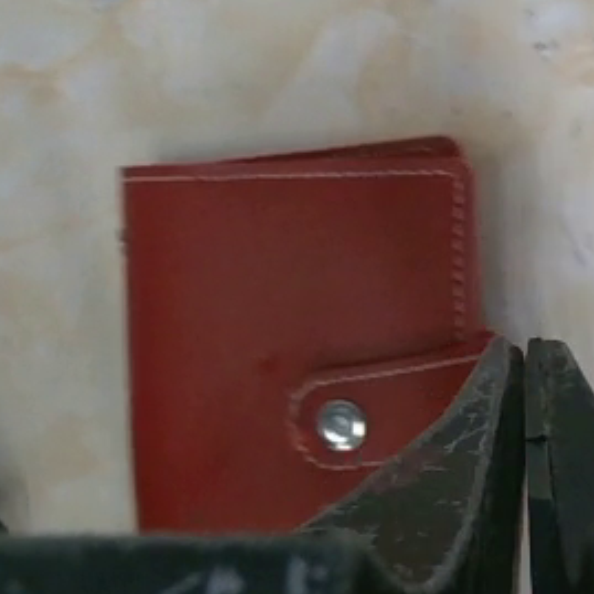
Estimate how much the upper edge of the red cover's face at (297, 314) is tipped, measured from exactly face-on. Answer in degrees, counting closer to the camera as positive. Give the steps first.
Normal (right, down, forward): x=-0.41, y=0.07, z=-0.91
Result: 5
